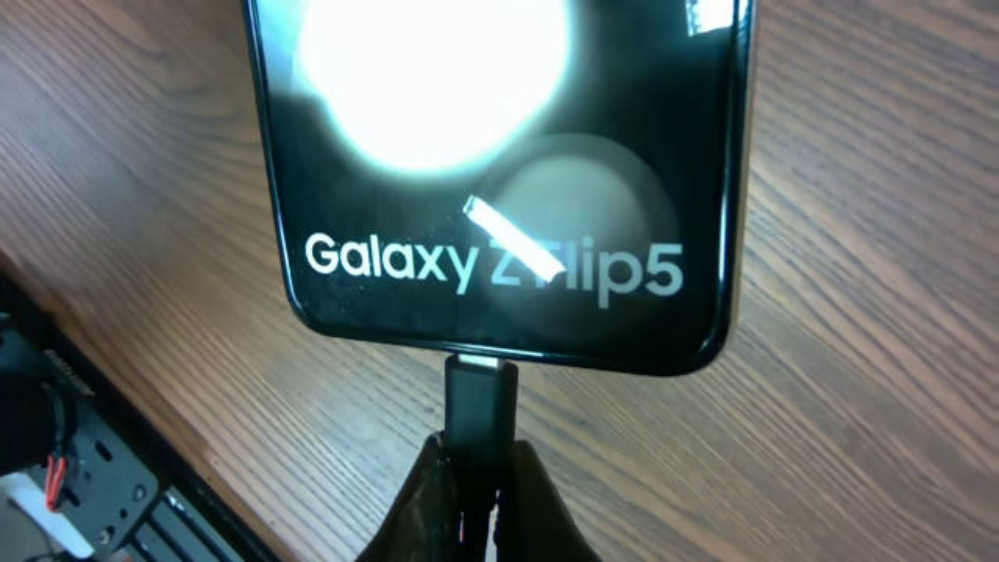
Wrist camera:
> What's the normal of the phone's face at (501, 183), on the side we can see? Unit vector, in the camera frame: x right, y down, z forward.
x=-0.28, y=0.26, z=-0.93
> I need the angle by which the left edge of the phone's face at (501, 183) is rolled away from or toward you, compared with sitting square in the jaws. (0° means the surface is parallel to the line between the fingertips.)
away by 16°
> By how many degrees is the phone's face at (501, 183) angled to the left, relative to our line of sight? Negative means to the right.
16
